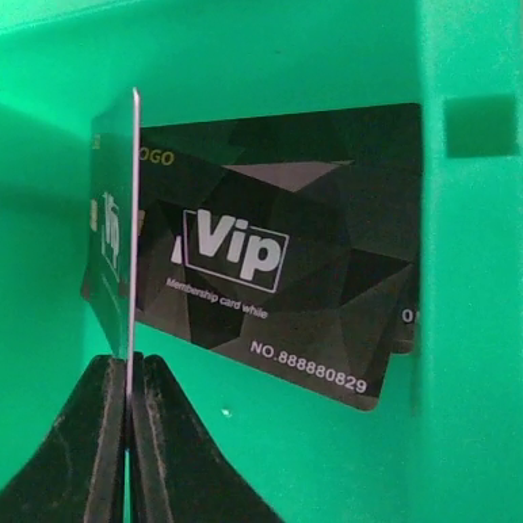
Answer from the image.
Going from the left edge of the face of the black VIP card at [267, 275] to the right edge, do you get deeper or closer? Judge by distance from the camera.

Closer

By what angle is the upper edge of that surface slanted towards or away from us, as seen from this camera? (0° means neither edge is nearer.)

Towards by 1 degree

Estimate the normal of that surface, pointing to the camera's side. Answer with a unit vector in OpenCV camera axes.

[-0.30, -0.01, -0.95]

